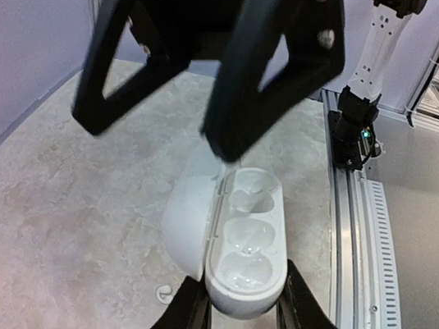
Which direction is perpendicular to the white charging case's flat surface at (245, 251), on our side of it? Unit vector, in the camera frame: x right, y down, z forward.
x=0.06, y=-0.75, z=-0.66
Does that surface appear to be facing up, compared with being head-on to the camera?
yes
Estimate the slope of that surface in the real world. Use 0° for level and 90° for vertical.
7 degrees
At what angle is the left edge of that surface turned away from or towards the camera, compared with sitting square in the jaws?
towards the camera by 6 degrees
